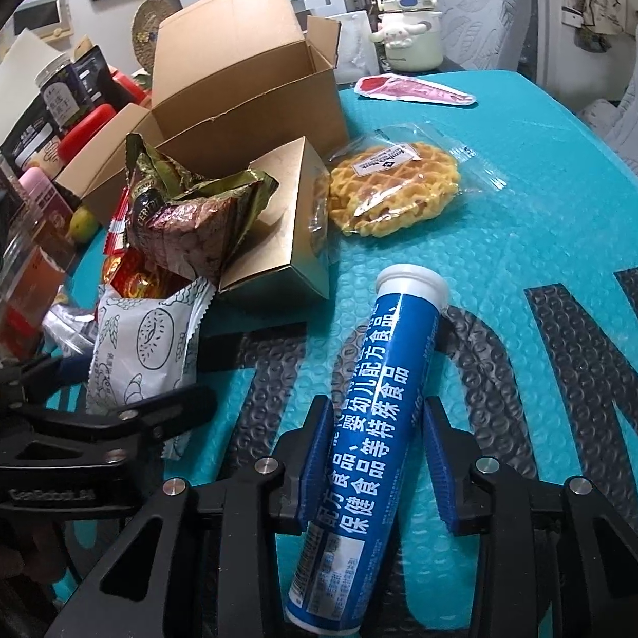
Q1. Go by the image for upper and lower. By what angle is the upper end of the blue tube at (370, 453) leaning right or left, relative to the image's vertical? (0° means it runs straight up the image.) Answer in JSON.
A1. {"direction": "right", "degrees": 15}

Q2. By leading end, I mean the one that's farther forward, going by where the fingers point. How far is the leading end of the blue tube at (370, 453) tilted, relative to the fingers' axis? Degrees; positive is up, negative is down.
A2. 43

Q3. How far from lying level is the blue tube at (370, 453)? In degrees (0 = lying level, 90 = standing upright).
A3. 4 degrees

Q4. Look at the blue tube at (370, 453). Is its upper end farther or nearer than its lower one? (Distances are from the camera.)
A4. farther

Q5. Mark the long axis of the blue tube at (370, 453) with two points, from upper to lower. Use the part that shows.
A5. (417, 265) and (317, 633)

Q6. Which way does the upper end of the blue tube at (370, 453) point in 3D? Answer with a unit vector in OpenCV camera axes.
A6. [0.34, -0.82, 0.47]

